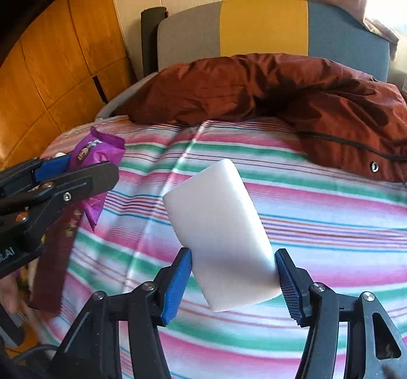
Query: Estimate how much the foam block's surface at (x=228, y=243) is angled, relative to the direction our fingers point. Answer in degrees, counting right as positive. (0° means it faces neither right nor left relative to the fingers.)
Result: -14
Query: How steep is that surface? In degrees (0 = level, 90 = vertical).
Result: 33°
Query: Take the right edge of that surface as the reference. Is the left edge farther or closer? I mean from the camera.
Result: Farther
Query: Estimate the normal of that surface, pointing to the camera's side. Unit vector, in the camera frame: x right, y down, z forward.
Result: [-0.39, -0.09, -0.92]
